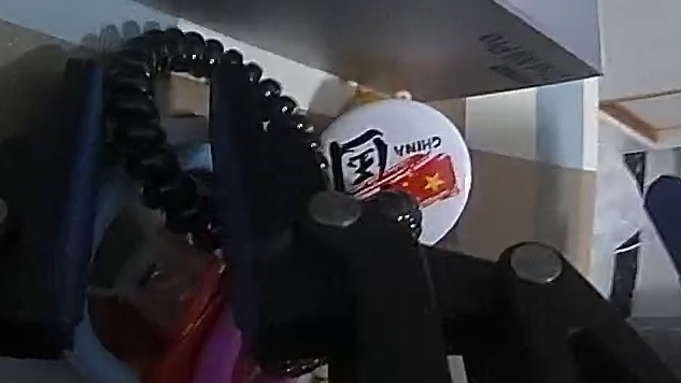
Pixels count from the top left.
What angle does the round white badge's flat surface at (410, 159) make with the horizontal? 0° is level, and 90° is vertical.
41°
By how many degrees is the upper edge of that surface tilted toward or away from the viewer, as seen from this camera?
6° toward the viewer
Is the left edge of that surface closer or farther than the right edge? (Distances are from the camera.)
Closer
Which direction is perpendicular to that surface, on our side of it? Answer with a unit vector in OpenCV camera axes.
x=0.19, y=0.14, z=-0.97
